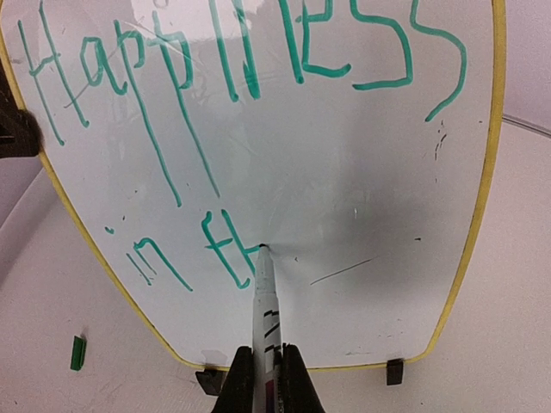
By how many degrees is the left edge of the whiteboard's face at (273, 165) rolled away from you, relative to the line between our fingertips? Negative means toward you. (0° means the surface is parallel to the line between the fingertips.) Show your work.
Normal (right, down, forward): (-0.08, 0.57, -0.82)
Line between the fingertips: (1.00, -0.01, 0.02)
Result: 6
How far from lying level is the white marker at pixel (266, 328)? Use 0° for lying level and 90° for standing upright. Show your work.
Ends: upper (265, 244); lower (267, 412)
Axis, lower to upper (right, down, forward): (-0.04, -0.47, 0.88)
Up: (-0.18, -0.56, -0.81)
Result: 26 deg.
